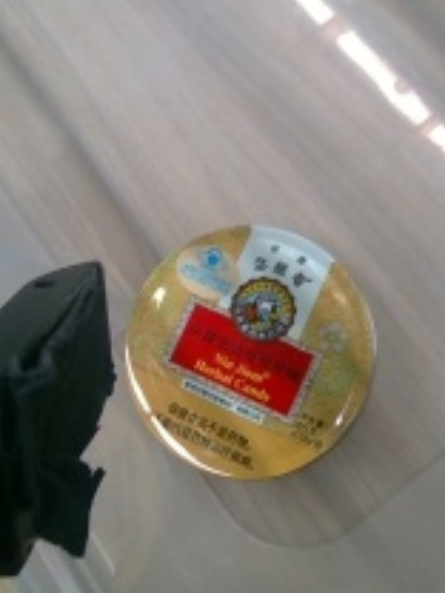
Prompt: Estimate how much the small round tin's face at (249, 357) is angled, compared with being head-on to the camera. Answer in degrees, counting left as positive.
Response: 9

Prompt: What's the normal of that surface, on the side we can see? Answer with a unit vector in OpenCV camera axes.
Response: x=-0.20, y=-0.14, z=-0.97

